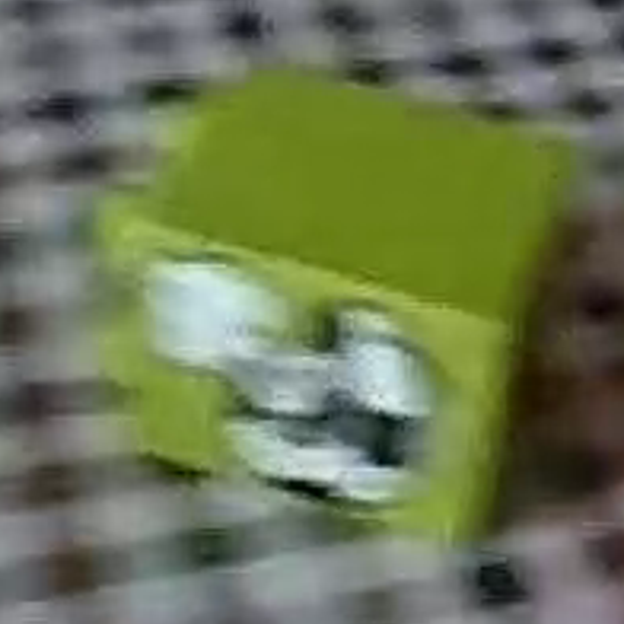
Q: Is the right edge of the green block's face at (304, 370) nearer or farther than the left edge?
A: nearer
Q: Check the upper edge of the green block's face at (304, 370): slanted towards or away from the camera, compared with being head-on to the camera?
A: towards
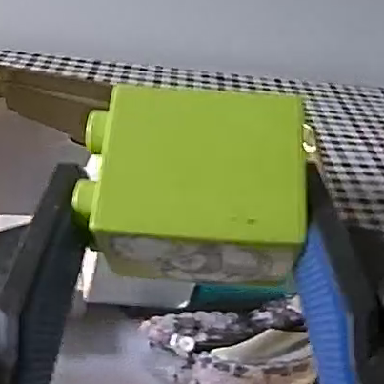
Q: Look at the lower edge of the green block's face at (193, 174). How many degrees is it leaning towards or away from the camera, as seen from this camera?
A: towards by 22 degrees
